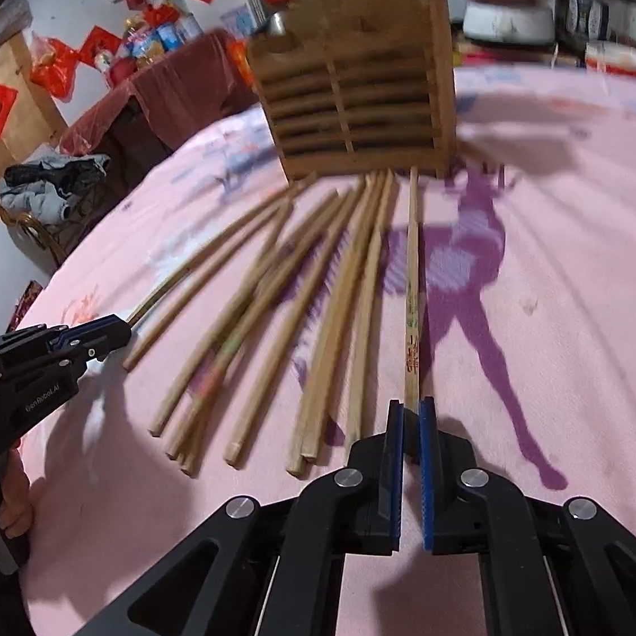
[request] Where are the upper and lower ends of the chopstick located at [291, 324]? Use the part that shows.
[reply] [361, 187] and [235, 466]
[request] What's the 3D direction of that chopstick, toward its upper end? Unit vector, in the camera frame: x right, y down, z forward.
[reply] [0.33, -0.79, 0.52]
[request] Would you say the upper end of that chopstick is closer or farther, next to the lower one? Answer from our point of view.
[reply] Farther
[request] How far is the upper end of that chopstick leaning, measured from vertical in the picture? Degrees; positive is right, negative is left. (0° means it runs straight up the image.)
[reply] 24
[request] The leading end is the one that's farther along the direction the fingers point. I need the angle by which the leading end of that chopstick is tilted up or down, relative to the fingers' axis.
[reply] Up by 39°
